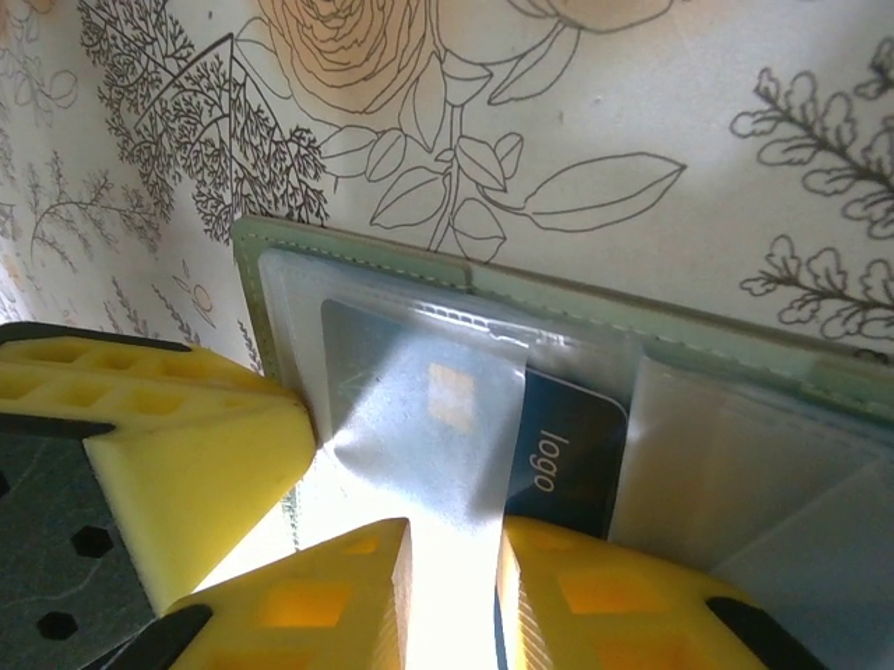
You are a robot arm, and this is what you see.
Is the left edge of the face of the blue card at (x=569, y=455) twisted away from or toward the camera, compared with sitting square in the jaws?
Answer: away from the camera
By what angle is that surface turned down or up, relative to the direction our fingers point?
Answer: 0 degrees
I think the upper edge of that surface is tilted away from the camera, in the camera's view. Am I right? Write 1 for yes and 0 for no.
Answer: 0
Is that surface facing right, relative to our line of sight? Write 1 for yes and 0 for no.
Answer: 0
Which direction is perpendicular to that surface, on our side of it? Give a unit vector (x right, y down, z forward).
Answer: [-0.59, 0.36, -0.72]
